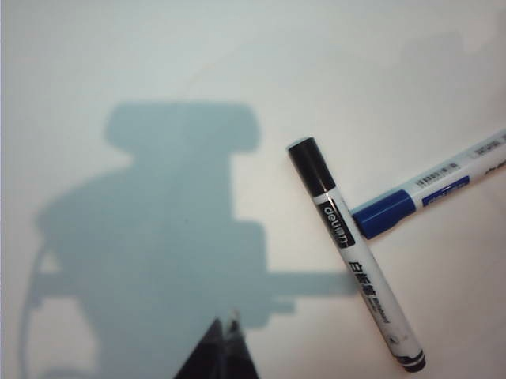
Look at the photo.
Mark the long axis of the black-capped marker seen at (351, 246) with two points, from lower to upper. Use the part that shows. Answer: (416, 371) and (297, 141)
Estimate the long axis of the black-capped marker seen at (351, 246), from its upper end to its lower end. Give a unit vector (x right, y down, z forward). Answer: (0.46, 0.88, 0.04)
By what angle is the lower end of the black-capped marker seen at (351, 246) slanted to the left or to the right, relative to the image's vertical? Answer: Right by 27°.
